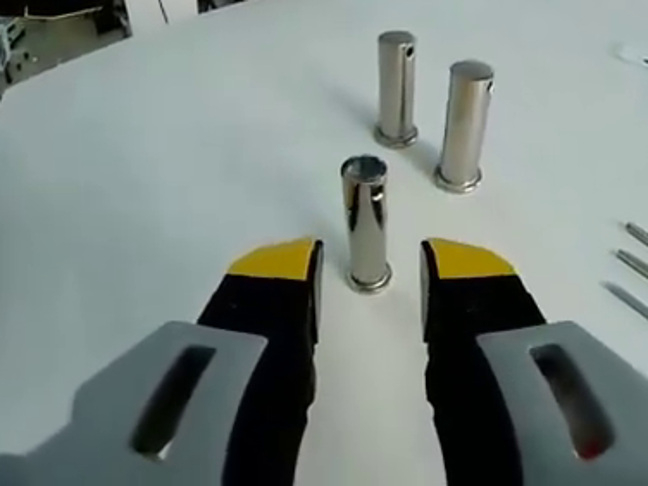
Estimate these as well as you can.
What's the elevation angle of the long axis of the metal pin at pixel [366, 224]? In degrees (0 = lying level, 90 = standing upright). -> 89°.
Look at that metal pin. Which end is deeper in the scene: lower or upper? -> Lower.
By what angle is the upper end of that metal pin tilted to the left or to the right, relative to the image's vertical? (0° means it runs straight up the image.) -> Left by 3°.
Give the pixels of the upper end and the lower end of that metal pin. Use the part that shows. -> [362, 155] and [370, 292]
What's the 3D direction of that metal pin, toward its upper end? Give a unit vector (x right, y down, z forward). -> x=-0.11, y=-0.60, z=-0.79
